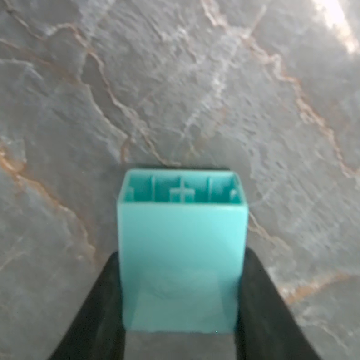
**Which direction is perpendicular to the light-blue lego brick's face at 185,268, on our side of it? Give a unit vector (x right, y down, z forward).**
(0.00, 0.46, -0.89)

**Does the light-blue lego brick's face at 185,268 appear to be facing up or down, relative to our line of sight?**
Down.

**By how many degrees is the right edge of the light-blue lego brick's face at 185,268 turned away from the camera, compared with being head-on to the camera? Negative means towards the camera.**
1

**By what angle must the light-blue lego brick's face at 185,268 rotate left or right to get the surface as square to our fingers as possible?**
0 degrees.

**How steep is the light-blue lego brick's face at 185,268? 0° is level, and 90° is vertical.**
5 degrees.

